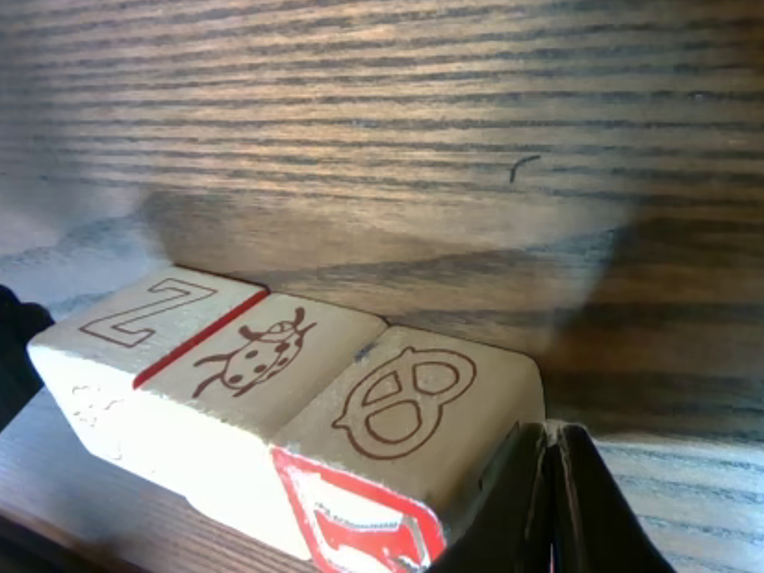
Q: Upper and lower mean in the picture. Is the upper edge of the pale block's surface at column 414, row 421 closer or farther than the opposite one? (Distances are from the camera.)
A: Farther
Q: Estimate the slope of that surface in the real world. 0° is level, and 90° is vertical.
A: 87°
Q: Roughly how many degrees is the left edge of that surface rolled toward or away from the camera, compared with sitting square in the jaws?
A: 4° away
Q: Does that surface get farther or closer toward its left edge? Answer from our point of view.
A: Farther
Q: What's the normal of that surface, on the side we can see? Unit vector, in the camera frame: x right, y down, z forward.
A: x=-0.21, y=-0.81, z=-0.54
